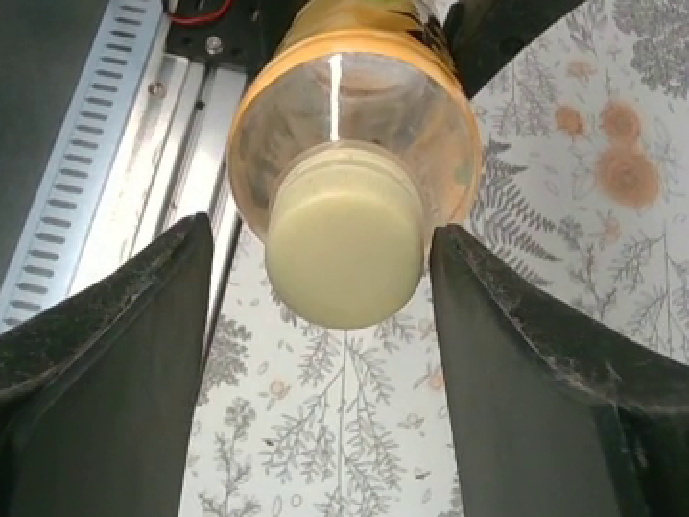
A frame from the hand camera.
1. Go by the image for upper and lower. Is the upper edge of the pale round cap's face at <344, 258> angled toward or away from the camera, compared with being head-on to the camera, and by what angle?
26 deg toward
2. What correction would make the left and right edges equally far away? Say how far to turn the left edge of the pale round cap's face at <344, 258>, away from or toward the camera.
turn it 1 deg away from the camera
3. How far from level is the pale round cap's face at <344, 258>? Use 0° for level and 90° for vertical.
42 deg
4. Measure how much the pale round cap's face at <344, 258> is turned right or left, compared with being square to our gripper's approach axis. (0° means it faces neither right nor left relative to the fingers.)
1 deg right
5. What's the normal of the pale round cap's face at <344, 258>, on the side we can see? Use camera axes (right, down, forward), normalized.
(0.02, 0.44, -0.90)
